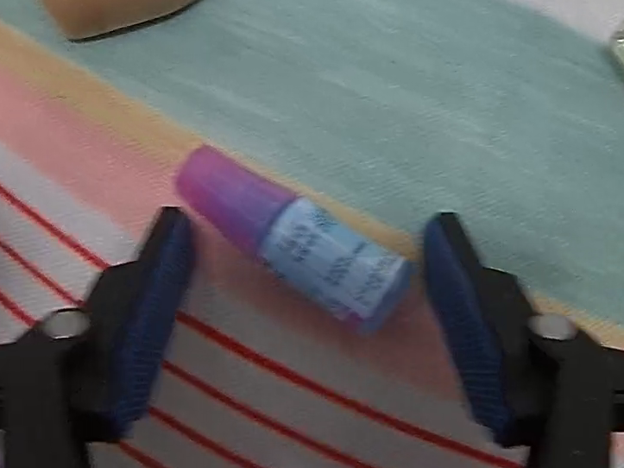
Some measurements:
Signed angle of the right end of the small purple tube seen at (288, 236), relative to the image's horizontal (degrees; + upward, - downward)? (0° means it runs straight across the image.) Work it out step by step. Ends: right (395, 306); left (185, 161)
Result: -35
